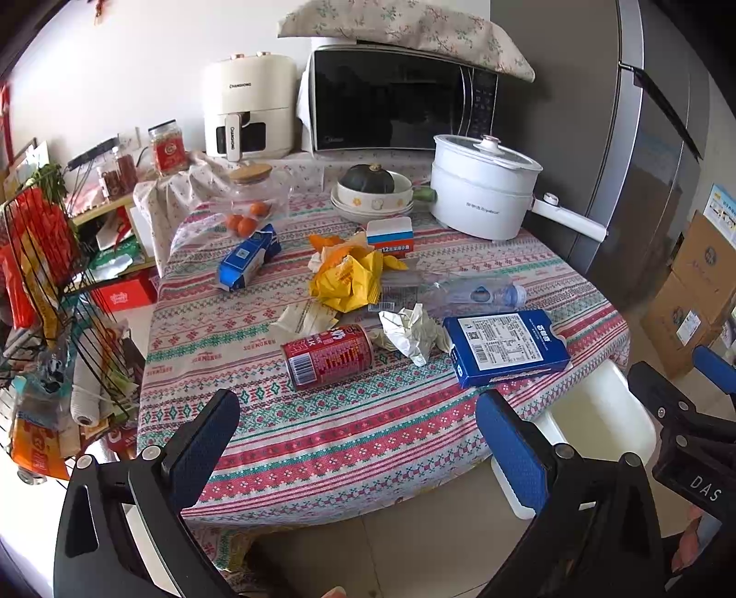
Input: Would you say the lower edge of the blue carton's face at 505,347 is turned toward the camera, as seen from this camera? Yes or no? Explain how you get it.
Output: Normal (right, down, forward): [0.03, -0.73, -0.68]
Result: yes
